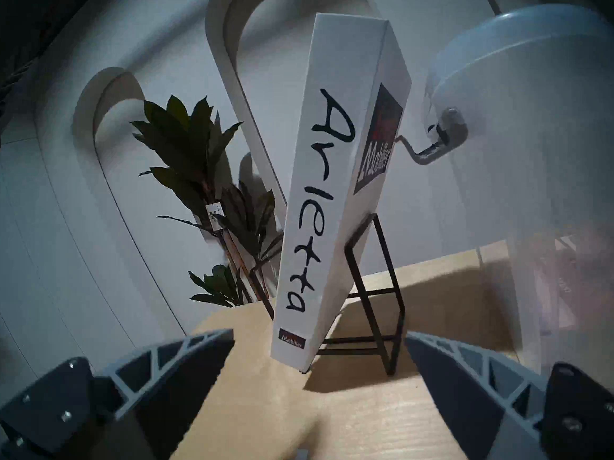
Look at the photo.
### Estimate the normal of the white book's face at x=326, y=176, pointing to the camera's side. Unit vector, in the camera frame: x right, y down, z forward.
[-0.38, 0.33, -0.86]

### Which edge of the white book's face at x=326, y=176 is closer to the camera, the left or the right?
Right.

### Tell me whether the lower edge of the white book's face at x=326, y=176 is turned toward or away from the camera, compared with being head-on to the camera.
Away.

